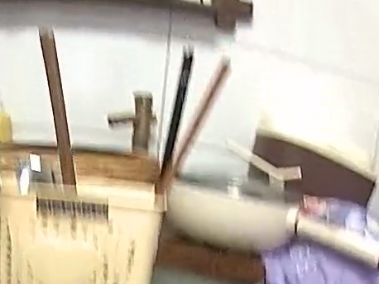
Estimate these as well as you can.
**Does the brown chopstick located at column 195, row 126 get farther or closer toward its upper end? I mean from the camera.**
Farther.

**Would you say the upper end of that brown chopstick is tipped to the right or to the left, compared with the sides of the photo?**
Right.

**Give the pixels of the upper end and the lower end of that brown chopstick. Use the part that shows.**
column 230, row 59 and column 159, row 195

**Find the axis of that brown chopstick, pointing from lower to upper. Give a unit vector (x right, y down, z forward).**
[0.45, -0.88, 0.12]

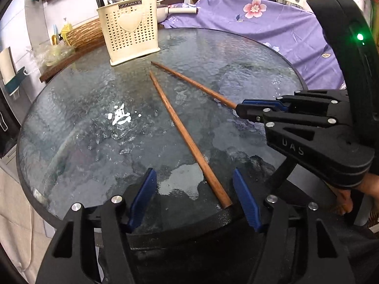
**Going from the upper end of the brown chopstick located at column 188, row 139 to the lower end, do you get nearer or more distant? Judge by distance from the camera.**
Nearer.

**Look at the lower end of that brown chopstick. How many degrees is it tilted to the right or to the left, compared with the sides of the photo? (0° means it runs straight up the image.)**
Right by 31 deg.

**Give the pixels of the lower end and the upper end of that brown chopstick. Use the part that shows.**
column 228, row 206 and column 149, row 71

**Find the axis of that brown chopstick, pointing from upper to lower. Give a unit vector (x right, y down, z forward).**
[0.43, 0.72, -0.55]

